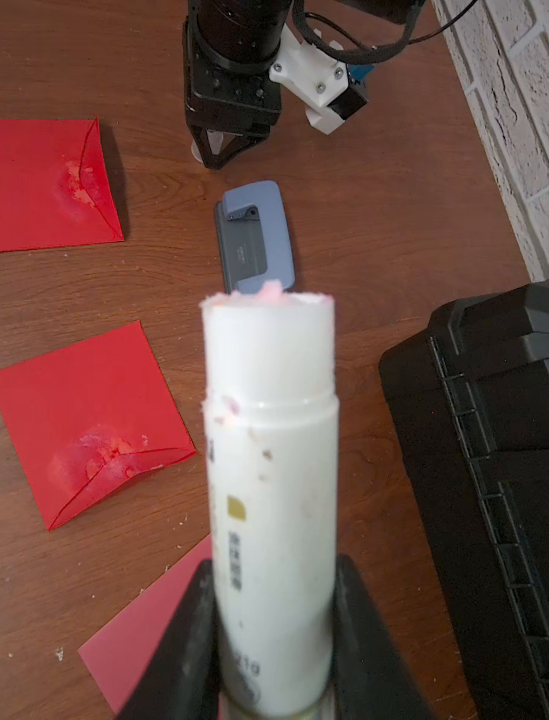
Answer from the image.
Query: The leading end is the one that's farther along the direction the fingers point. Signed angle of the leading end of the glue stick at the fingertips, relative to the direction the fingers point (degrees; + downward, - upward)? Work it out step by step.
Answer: Ends: upper [264, 282]; lower [275, 719]
Axis, lower to upper (right, down, forward): x=-0.02, y=-0.98, z=-0.18
Fingers: x=0.02, y=-0.46, z=0.89
Result: -73
